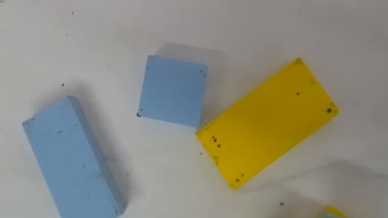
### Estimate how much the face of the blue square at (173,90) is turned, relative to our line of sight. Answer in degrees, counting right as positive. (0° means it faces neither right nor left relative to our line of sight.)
-2

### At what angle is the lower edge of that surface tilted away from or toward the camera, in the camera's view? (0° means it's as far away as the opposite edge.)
toward by 6 degrees

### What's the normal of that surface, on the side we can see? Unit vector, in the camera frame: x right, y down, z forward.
x=0.01, y=-0.06, z=-1.00

